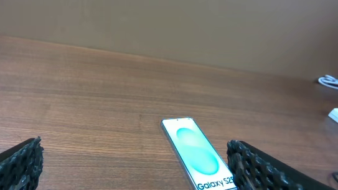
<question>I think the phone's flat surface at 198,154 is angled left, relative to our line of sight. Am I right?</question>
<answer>Nope.</answer>
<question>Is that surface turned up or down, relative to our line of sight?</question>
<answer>Up.</answer>
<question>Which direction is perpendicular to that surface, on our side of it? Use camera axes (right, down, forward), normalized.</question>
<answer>x=0.24, y=-0.81, z=-0.53</answer>
